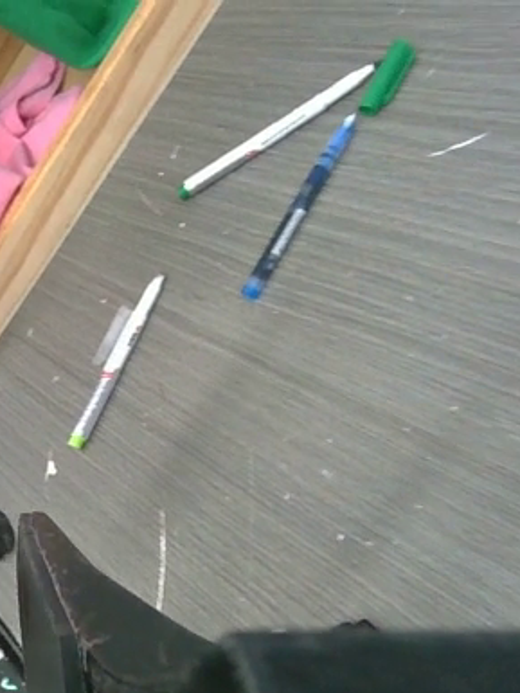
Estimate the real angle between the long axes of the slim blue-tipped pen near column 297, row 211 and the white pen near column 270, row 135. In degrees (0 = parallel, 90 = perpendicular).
43°
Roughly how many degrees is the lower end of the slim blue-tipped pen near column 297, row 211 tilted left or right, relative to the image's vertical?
31° left
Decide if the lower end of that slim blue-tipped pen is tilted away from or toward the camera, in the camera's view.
toward
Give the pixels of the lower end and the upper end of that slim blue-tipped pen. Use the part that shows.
column 246, row 298 and column 355, row 114
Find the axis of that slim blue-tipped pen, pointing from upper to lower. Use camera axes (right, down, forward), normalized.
[-0.47, 0.86, -0.21]
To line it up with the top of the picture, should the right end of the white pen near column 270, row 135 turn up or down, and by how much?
turn it 33° down
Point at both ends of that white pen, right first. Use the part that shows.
column 376, row 66 and column 178, row 195
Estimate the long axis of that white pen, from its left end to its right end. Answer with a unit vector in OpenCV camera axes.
[0.87, -0.43, -0.23]
